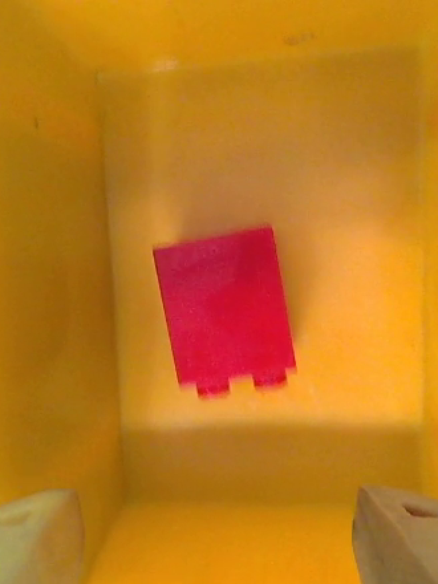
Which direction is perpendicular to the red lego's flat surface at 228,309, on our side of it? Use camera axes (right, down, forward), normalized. [-0.11, 0.06, -0.99]
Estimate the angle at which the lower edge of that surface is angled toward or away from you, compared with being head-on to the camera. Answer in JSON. {"direction": "away", "degrees": 6}
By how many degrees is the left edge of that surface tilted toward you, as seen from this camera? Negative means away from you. -5
